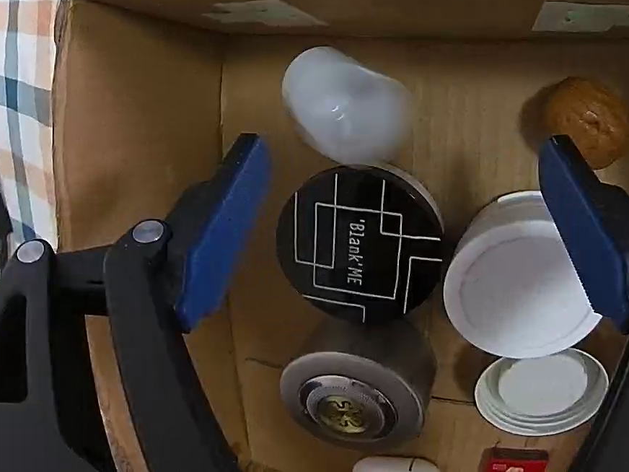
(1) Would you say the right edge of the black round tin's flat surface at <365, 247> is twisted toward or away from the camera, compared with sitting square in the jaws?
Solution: toward the camera
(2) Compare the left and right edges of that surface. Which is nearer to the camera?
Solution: the right edge
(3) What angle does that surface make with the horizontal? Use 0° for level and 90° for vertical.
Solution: 7°
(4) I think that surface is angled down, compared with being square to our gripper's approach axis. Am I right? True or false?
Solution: false
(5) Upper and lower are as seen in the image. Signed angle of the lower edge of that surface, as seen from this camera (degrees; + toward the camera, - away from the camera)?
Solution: -23
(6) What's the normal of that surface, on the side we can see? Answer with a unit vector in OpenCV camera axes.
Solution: x=-0.32, y=0.35, z=-0.88
